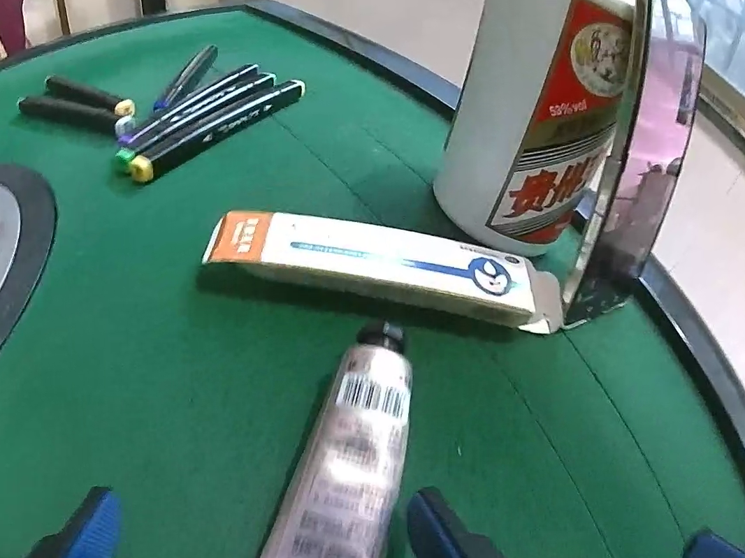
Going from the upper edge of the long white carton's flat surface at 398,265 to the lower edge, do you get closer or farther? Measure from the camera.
Closer
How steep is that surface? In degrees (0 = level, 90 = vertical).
2°
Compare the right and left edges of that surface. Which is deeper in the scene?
Right
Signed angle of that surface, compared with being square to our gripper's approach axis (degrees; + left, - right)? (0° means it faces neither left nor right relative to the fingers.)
2
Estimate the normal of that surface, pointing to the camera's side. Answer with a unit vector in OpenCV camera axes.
x=0.20, y=-0.65, z=-0.73
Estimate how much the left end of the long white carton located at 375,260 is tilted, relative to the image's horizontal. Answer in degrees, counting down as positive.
-10
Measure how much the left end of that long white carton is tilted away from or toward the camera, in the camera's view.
Toward by 8°
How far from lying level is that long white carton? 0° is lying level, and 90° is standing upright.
1°
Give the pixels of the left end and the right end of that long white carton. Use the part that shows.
205,237 and 541,298
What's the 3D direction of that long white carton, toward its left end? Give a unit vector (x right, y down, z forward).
x=-0.98, y=-0.16, z=-0.12
